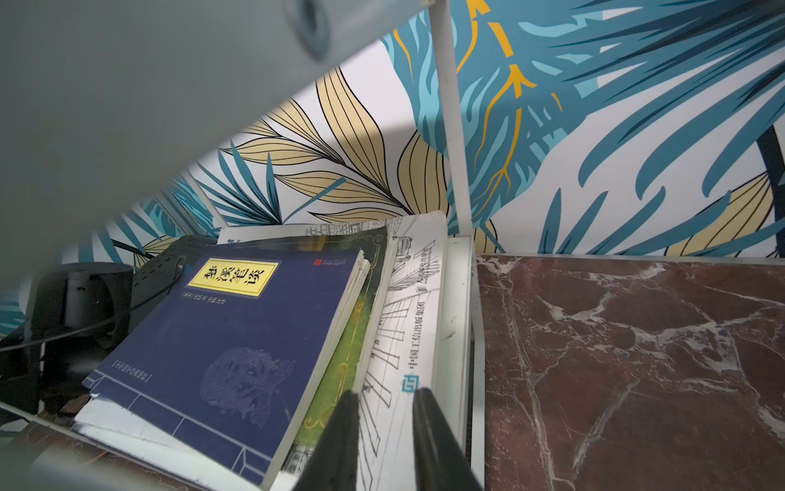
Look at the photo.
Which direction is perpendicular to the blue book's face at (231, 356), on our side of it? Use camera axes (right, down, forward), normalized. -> [-0.27, -0.71, -0.64]
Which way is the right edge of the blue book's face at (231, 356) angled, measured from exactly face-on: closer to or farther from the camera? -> Closer
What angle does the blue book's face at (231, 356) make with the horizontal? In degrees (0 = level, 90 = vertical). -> 2°
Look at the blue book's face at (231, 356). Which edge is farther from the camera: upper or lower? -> Upper
